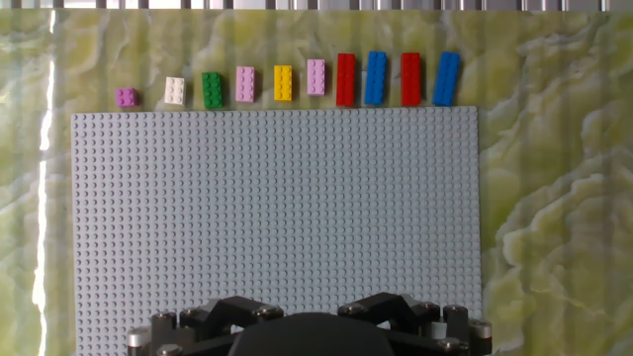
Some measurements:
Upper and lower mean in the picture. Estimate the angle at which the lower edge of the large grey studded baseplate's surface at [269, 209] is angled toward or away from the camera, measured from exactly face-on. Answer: 4 degrees away
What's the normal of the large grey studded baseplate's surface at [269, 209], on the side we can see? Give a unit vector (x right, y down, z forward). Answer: (0.02, 0.00, -1.00)
